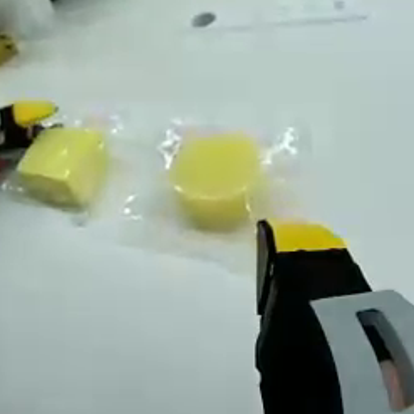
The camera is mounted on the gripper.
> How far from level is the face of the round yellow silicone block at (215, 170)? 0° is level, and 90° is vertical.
2°
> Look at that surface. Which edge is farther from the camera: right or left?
Left
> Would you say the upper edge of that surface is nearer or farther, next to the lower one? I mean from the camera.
Farther
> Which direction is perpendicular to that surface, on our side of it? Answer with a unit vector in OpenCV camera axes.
x=-0.26, y=-0.51, z=-0.82
